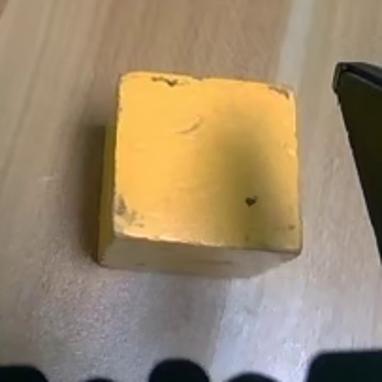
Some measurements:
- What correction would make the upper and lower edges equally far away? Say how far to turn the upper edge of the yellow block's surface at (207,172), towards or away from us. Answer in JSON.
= {"turn": "towards", "degrees": 17}
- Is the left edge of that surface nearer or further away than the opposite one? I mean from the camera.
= nearer
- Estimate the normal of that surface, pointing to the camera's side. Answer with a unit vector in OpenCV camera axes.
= x=0.21, y=-0.26, z=-0.94
